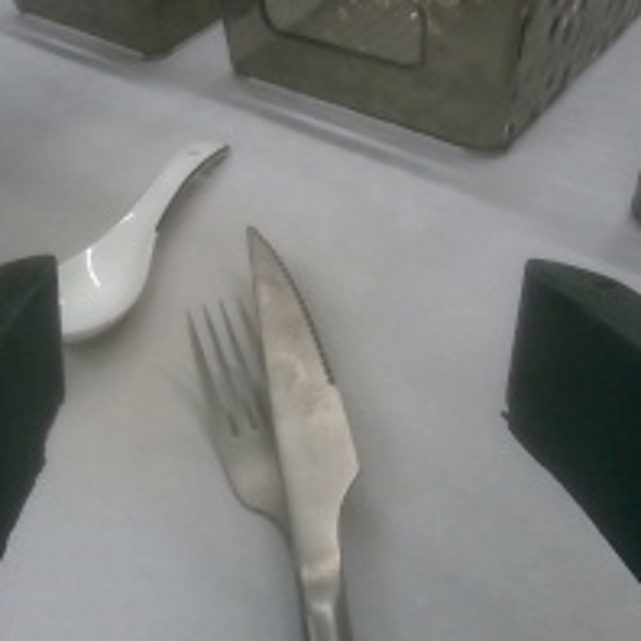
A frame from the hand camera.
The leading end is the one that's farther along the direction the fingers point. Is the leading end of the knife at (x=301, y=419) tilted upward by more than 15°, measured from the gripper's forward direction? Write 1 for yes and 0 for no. 1
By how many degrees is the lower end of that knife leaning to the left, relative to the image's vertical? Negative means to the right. -10
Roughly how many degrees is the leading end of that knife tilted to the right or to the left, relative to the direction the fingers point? to the left by 4°
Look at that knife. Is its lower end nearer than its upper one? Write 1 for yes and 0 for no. 1
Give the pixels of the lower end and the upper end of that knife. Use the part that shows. (x=340, y=640) and (x=268, y=225)
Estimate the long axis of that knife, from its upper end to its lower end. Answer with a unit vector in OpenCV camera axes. x=0.16, y=0.74, z=-0.65
